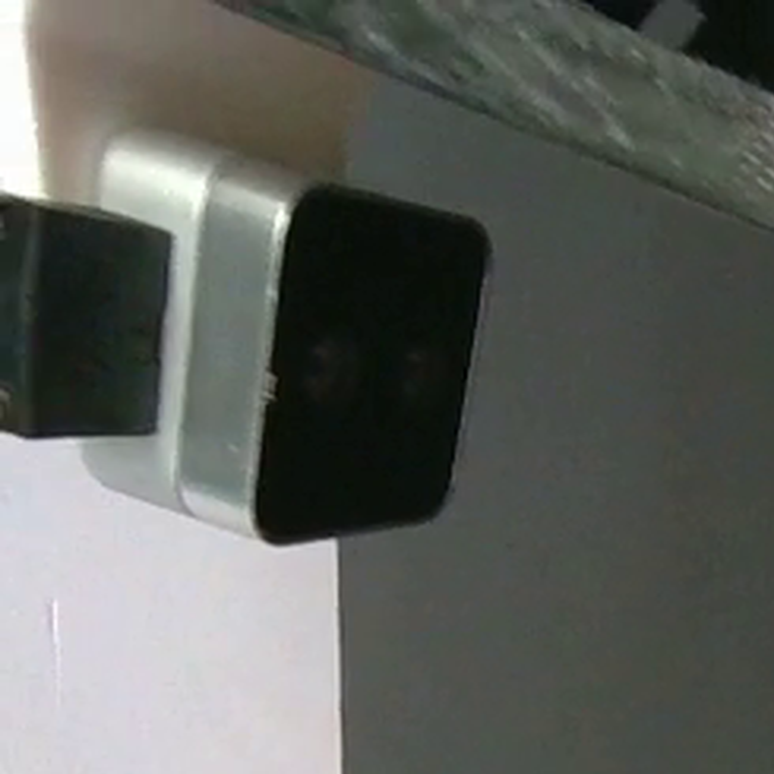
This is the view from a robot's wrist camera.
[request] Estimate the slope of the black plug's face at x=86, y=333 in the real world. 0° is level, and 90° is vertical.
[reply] 85 degrees.
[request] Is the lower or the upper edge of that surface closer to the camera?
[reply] The upper edge.
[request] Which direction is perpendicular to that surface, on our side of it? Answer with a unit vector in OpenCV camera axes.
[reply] [0.20, 0.21, -0.96]
